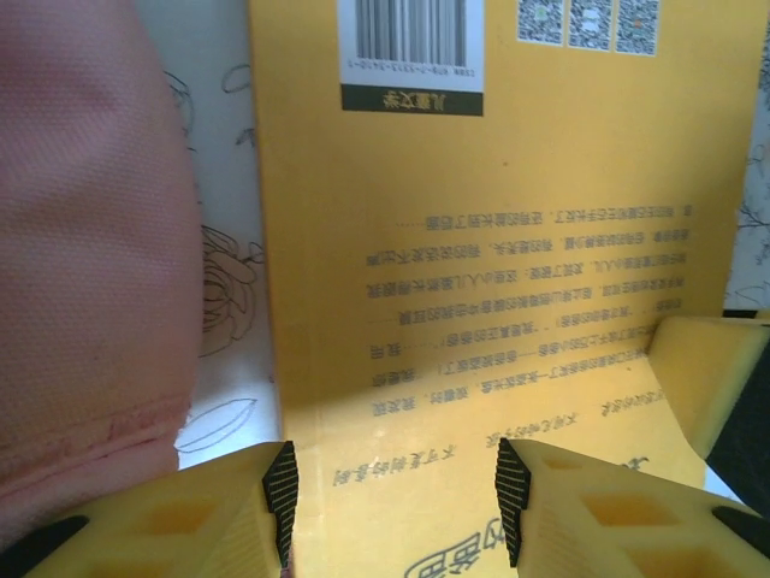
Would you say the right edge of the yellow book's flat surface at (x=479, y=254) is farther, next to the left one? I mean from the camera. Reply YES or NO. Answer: YES
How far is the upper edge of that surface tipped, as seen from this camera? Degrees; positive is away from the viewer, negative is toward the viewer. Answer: -7
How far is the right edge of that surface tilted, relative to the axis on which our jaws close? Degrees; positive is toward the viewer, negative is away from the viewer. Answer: -22
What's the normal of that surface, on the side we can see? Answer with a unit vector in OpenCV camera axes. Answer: x=0.36, y=0.17, z=-0.92
